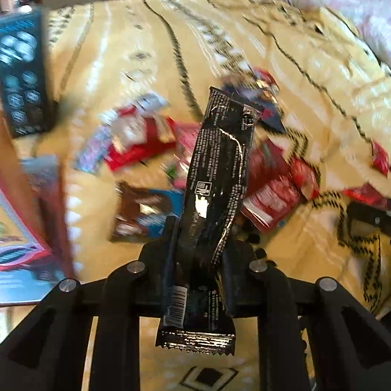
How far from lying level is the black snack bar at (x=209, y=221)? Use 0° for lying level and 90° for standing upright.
19°
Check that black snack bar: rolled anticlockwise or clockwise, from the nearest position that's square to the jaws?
clockwise
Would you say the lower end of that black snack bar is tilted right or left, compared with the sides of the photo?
left
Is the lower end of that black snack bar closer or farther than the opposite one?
closer
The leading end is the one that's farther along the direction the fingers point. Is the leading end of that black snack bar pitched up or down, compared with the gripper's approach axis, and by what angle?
54° up
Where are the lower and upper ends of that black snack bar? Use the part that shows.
(x=186, y=351) and (x=228, y=89)
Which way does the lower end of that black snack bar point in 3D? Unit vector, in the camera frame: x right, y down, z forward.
(-0.17, 0.96, -0.23)
